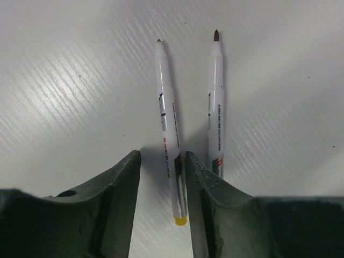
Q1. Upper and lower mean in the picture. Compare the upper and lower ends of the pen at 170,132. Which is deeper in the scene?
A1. lower

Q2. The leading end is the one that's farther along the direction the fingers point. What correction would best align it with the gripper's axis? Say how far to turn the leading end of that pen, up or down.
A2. turn it 52° down

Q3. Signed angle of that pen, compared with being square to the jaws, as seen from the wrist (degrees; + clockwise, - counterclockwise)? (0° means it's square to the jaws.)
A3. -9

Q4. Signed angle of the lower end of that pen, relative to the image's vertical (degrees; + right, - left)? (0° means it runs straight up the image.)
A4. 7

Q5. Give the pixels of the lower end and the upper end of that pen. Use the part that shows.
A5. 182,225 and 158,39

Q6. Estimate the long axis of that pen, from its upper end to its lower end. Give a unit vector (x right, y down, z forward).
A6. [0.13, 0.97, 0.20]

